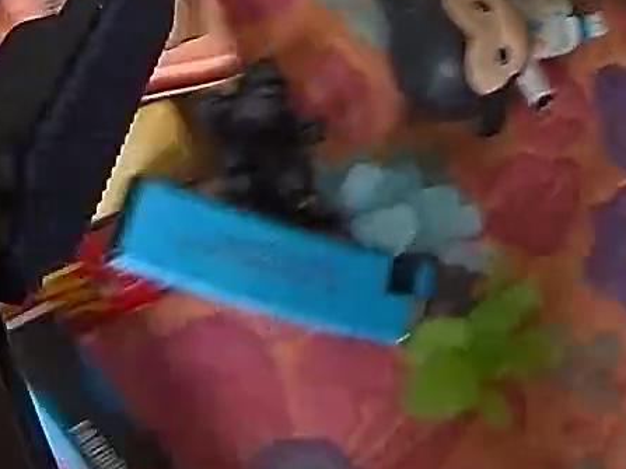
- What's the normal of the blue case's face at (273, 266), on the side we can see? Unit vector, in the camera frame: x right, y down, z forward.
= [0.34, -0.02, -0.94]
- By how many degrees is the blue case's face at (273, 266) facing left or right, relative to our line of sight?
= right by 17 degrees
